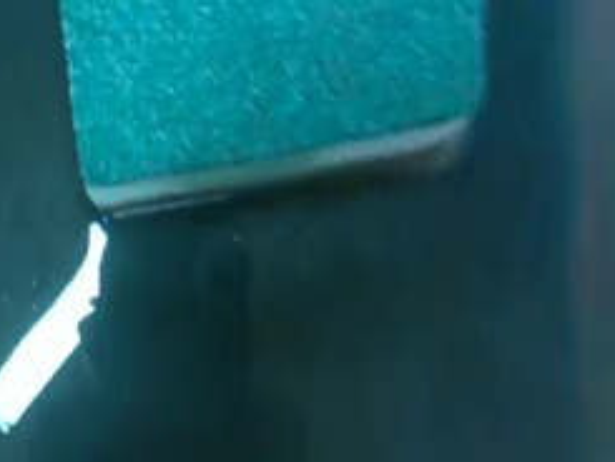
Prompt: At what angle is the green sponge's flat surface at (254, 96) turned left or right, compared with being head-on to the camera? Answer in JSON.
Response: {"direction": "right", "degrees": 6}

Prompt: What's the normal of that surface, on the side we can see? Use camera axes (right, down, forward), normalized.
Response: x=0.16, y=-0.04, z=-0.99

